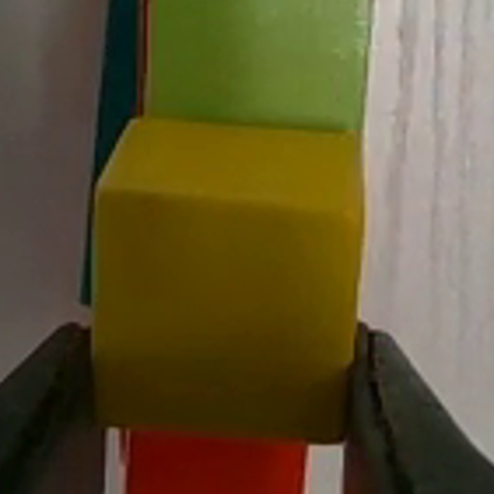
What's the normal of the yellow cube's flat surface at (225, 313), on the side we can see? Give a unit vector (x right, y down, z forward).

(-0.01, 0.35, -0.94)

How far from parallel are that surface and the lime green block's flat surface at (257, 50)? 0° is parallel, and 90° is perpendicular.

6°.

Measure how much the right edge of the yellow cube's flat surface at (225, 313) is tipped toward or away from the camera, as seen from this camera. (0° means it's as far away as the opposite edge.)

Toward the camera by 2°.

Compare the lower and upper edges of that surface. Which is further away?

The lower edge.

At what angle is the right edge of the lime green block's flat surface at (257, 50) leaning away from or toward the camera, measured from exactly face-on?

Away from the camera by 2°.

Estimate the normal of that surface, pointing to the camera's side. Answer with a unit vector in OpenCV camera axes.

(0.03, 0.25, -0.97)

